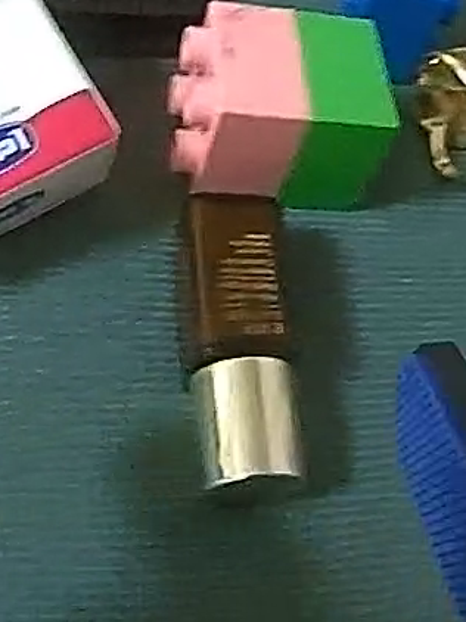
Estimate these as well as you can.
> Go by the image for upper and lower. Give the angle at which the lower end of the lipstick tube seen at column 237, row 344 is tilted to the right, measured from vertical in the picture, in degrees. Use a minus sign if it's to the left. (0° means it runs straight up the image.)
7
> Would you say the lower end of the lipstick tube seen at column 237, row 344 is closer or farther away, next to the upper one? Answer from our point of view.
closer
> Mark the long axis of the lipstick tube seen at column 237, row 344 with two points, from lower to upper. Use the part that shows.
column 255, row 497 and column 218, row 190
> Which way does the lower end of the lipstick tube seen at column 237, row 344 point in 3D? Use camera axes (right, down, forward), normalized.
x=0.11, y=0.93, z=-0.36
